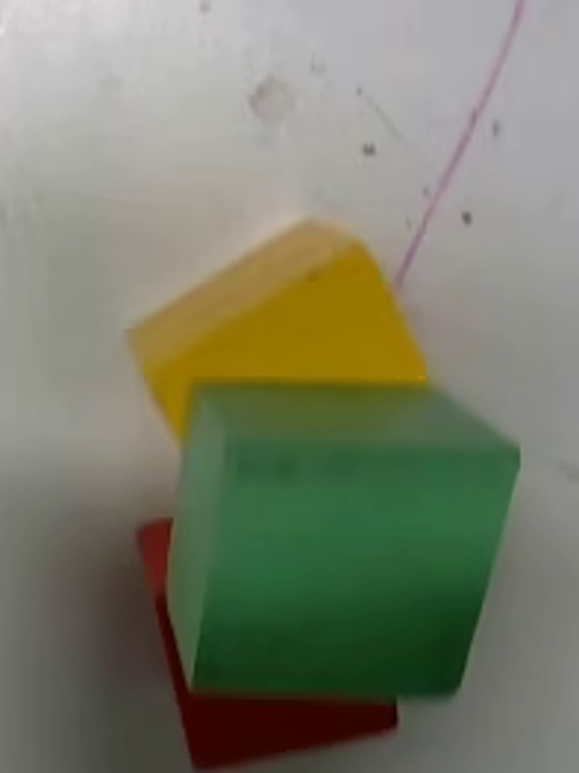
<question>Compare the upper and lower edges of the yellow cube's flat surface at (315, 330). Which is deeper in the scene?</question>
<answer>lower</answer>
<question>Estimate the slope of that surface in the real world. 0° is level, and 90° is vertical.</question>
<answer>1°</answer>
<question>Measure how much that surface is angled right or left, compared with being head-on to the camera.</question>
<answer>right by 12°</answer>
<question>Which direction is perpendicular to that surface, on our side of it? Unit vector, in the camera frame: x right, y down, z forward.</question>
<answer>x=0.19, y=0.22, z=-0.96</answer>
